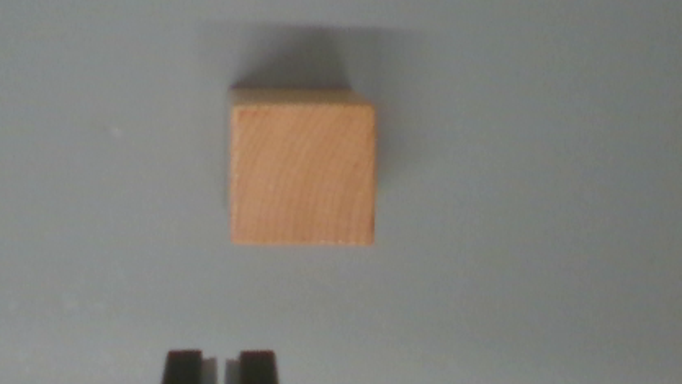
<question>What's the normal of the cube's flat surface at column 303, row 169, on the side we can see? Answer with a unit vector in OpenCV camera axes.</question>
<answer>(0.14, 0.21, -0.97)</answer>
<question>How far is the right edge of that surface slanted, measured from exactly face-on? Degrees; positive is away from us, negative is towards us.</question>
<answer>6</answer>
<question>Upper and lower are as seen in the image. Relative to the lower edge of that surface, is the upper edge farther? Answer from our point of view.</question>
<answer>No.</answer>
